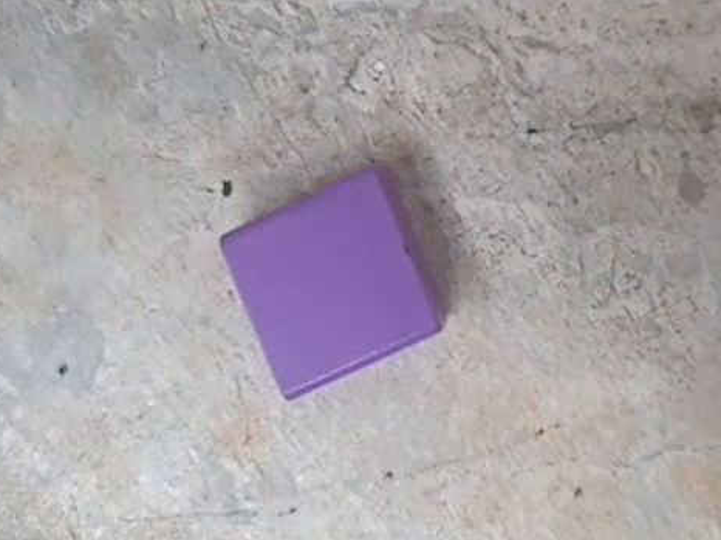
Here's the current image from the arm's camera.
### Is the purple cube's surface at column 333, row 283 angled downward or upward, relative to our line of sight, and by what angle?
down by 5°

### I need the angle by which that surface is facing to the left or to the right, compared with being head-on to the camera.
left by 11°

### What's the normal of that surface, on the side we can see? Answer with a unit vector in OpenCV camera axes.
(-0.17, 0.08, -0.98)

